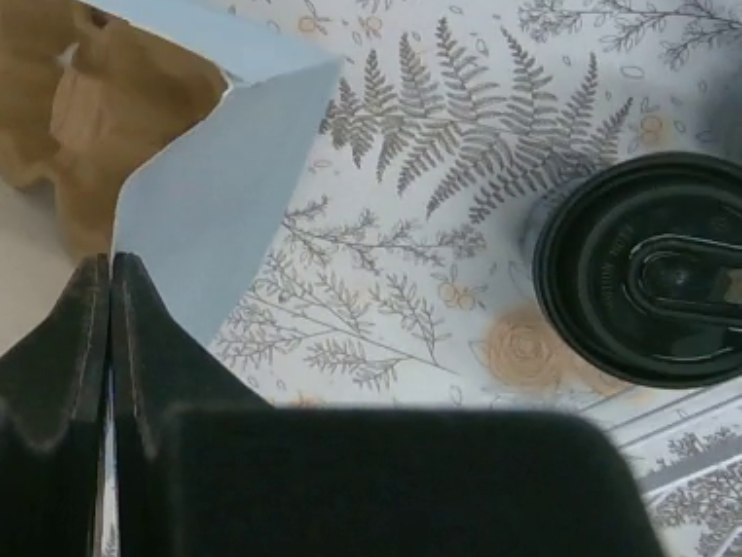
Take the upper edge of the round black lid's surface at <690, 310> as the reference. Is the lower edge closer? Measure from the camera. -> nope
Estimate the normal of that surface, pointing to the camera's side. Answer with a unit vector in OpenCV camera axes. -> x=0.06, y=0.21, z=-0.98
